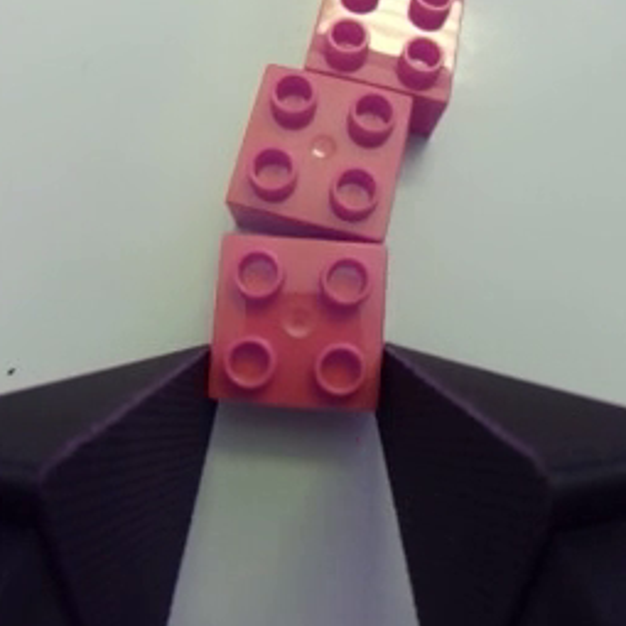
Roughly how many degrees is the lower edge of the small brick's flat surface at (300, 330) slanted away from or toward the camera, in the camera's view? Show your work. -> Normal (right, down, forward): x=0.01, y=0.04, z=-1.00
Result: 4° away
